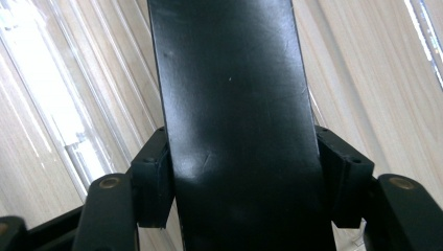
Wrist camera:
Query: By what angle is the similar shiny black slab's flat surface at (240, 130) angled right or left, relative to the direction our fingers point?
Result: right by 1 degree
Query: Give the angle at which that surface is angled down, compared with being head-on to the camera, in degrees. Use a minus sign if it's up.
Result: -5
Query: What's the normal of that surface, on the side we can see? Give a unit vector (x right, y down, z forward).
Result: (0.02, -0.10, -0.99)
